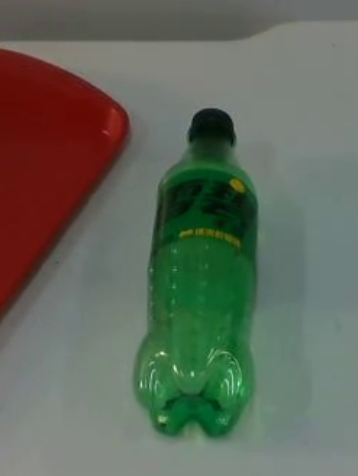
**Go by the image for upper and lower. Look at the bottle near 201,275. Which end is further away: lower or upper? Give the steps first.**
Ends: upper 210,108; lower 192,435
Axis, lower to upper (right, down, forward): [0.06, -0.75, 0.66]
Result: upper

